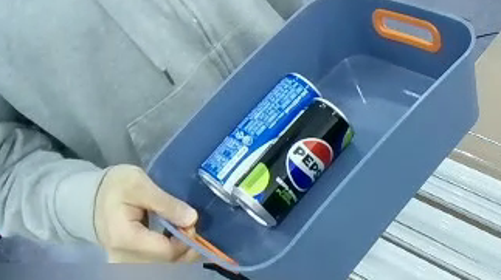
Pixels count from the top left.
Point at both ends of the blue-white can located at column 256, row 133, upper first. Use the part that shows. column 306, row 79 and column 209, row 188
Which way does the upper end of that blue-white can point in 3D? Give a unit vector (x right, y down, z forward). (0.65, -0.74, 0.16)
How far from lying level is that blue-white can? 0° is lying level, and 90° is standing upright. 5°
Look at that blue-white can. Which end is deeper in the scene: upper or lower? upper
